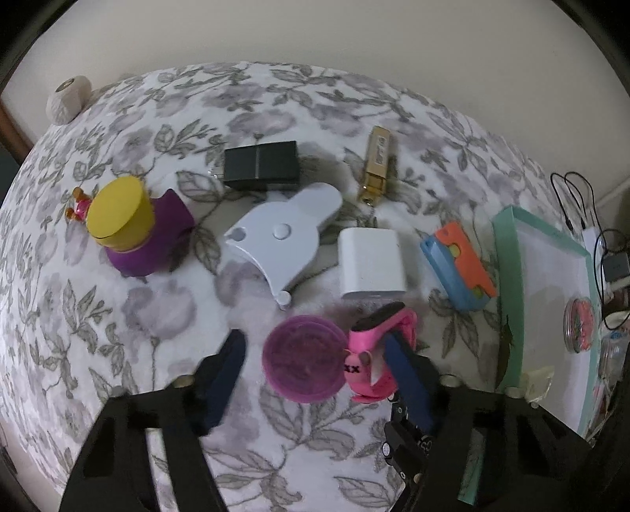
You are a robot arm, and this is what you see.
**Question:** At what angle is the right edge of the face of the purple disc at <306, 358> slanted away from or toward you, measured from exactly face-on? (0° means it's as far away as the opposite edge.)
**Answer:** 5 deg away from me.

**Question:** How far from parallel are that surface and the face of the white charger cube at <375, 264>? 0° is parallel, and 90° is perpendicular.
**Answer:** 5 deg.

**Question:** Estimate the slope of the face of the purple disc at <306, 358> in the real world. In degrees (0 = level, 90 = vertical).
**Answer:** 3 deg.

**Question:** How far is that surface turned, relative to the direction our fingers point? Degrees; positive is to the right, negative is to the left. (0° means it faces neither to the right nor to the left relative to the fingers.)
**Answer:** 7

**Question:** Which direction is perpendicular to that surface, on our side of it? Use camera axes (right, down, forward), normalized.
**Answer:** (0.12, -0.30, -0.95)

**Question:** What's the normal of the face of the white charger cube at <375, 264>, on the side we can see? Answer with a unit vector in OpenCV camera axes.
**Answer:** (0.05, -0.35, -0.94)

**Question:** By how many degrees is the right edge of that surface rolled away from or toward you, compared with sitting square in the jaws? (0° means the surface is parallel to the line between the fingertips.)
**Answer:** 2 deg away from me.

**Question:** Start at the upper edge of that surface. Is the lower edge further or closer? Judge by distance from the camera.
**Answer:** Closer.

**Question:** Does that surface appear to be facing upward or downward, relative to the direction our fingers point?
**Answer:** Upward.

